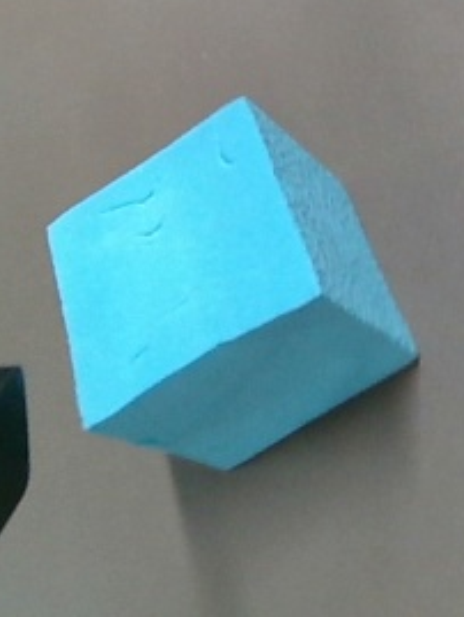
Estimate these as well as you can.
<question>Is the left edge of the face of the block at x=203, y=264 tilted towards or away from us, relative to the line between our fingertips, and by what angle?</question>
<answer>24 degrees away from us.</answer>
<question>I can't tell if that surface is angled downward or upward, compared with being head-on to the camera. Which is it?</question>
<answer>Upward.</answer>
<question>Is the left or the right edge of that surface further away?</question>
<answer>The left edge.</answer>
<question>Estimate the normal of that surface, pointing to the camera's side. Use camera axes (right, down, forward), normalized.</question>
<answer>x=-0.51, y=-0.27, z=-0.82</answer>
